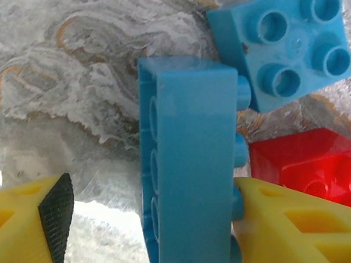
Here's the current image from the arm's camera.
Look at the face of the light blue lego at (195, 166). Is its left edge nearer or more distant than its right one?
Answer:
Nearer.
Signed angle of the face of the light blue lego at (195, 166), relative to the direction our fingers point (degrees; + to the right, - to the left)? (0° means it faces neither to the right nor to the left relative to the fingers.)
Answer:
5
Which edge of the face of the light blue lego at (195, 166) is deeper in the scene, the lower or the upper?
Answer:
The lower edge.
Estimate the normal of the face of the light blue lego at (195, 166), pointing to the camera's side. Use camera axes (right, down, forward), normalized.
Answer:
x=0.17, y=0.36, z=-0.92
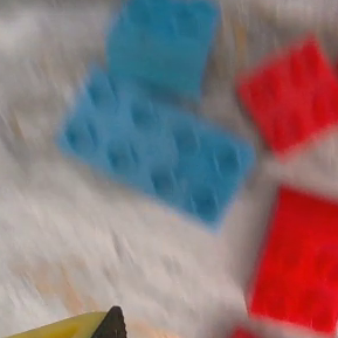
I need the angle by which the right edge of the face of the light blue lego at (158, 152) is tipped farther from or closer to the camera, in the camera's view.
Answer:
Closer to the camera by 4°.
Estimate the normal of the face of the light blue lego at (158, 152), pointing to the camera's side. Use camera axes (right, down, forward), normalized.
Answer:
x=-0.05, y=0.01, z=-1.00
